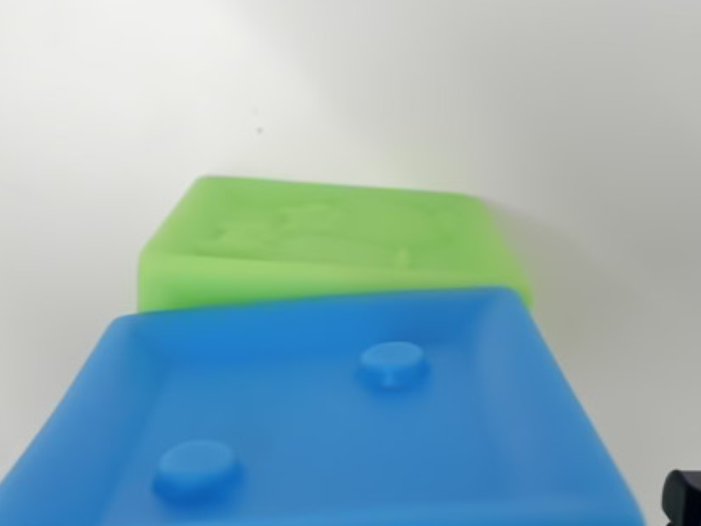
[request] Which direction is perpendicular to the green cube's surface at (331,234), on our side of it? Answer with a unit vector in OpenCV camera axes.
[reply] x=0.09, y=-0.94, z=-0.33
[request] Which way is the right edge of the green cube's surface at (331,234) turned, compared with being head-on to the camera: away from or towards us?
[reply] away
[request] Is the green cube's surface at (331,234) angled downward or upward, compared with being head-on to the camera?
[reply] up
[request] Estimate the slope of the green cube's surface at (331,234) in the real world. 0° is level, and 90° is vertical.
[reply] 87°
